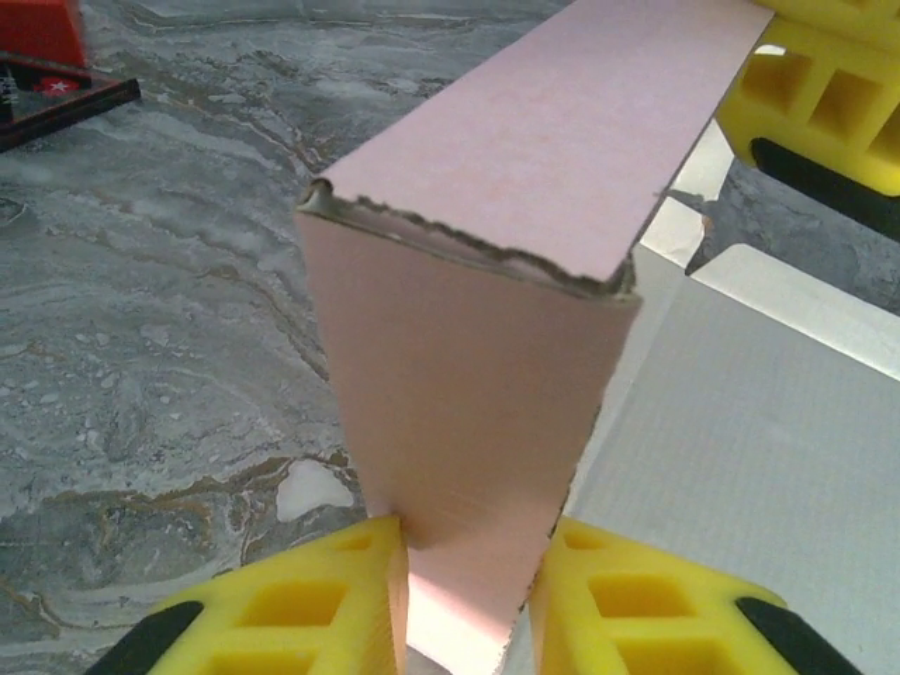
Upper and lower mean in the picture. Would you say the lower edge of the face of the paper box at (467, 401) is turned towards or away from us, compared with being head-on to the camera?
away
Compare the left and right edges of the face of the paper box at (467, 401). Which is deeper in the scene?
left
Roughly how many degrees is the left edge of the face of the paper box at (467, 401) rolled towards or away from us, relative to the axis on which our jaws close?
23 degrees away
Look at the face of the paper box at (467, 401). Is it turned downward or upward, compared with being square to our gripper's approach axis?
down
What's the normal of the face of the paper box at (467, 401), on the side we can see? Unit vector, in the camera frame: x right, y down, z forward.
x=-0.41, y=0.66, z=-0.63
